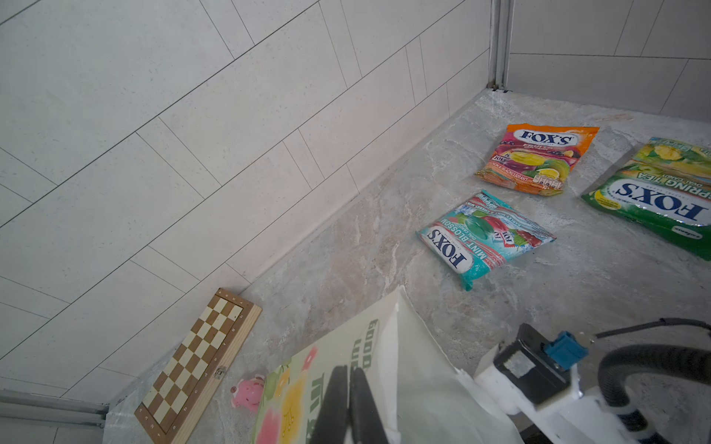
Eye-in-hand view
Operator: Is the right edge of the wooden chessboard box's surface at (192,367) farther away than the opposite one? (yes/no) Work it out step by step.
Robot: Normal (right, down, forward): [-0.34, -0.64, -0.69]
Result: no
